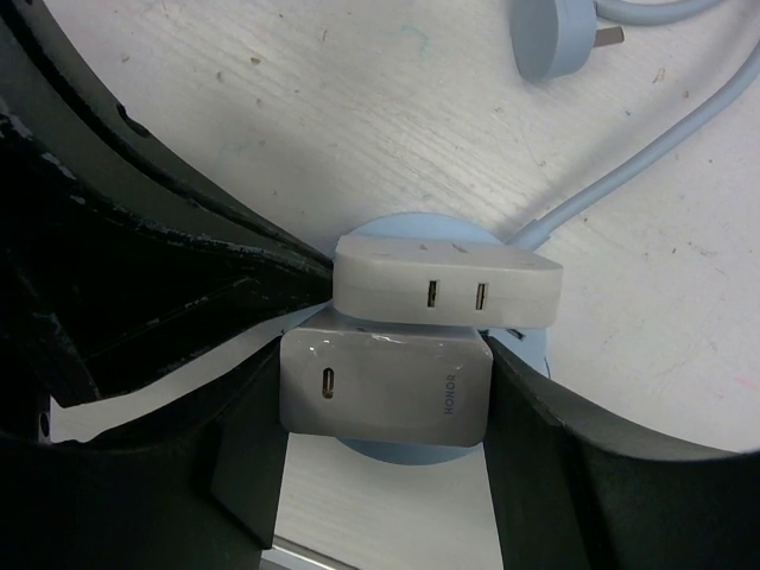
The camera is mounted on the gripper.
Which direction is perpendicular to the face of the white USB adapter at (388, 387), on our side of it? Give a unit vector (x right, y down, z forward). x=-0.10, y=0.11, z=-0.99
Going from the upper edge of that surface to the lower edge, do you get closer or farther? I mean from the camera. Farther.
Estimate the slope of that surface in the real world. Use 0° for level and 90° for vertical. 10 degrees.
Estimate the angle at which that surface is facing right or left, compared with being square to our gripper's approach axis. Left by 6 degrees.
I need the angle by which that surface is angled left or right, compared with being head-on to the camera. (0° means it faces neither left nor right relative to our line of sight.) Left by 5 degrees.
